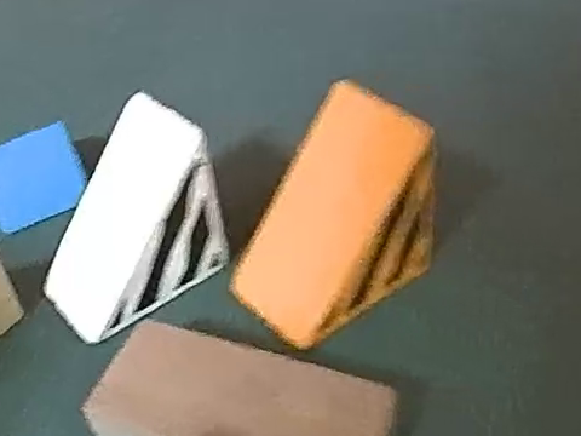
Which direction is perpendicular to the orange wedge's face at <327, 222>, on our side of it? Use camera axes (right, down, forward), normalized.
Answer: x=-0.60, y=-0.18, z=-0.78
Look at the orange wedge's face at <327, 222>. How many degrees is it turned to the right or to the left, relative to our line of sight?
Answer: 35 deg left
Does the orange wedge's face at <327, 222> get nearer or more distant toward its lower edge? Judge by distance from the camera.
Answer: Nearer
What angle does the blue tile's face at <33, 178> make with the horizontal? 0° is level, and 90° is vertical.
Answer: 50 deg
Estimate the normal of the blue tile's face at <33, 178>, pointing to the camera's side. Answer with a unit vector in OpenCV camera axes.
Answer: x=0.23, y=-0.06, z=-0.97
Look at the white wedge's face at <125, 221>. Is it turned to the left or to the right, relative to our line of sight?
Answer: Left
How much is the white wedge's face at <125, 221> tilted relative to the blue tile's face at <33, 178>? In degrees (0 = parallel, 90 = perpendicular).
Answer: 48 deg
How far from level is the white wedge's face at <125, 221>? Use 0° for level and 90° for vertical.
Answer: 45 deg
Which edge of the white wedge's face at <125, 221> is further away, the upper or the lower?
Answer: Upper
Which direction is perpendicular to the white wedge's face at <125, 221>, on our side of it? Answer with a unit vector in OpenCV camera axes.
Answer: x=-0.56, y=-0.18, z=-0.81
